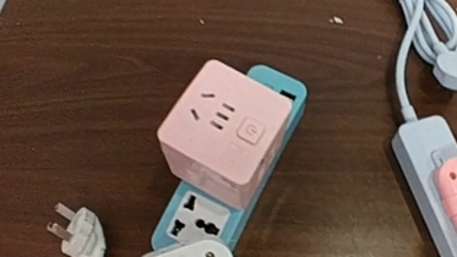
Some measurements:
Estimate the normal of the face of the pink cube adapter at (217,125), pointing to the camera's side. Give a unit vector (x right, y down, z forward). x=-0.01, y=-0.42, z=-0.91
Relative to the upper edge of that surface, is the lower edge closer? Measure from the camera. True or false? True.
